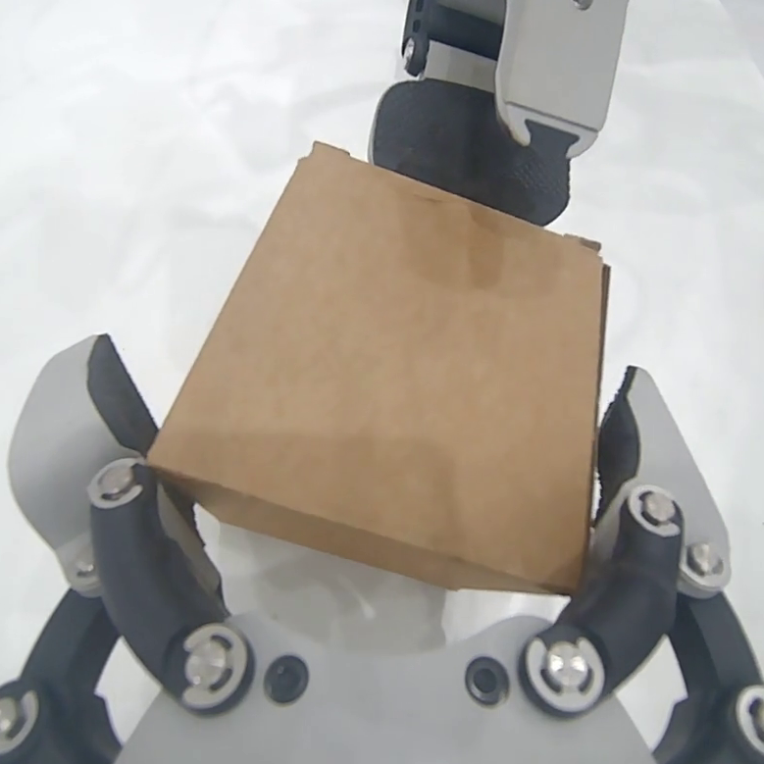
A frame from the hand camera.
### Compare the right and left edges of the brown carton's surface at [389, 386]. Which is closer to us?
Left

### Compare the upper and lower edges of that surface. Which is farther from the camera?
Upper

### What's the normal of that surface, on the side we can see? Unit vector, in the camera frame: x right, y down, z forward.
(0.15, -0.38, -0.91)

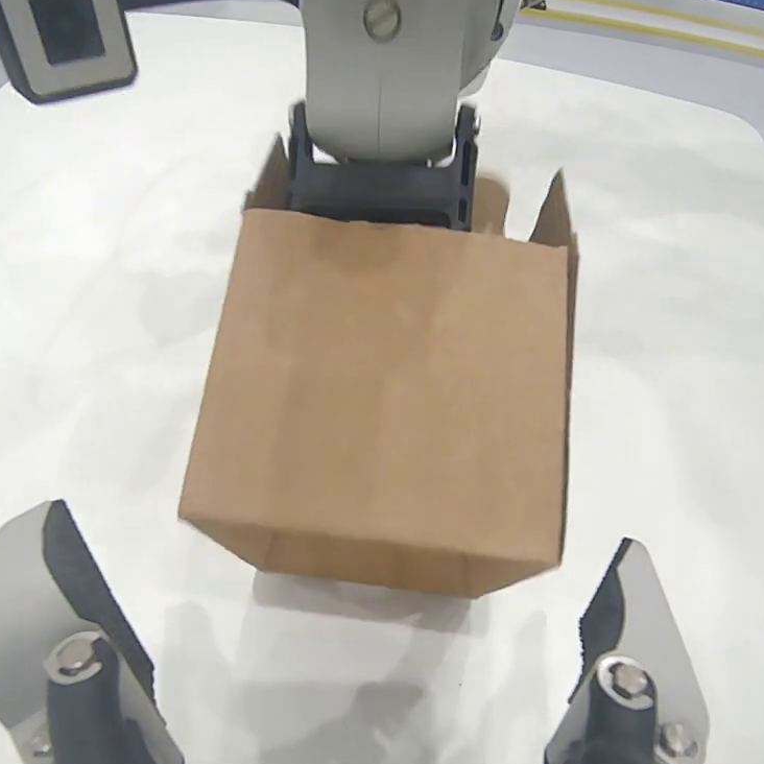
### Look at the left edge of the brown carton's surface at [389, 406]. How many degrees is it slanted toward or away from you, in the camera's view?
3° toward

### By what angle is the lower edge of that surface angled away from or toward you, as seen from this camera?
27° toward

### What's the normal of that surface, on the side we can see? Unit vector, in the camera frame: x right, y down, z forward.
(0.04, -0.49, -0.87)

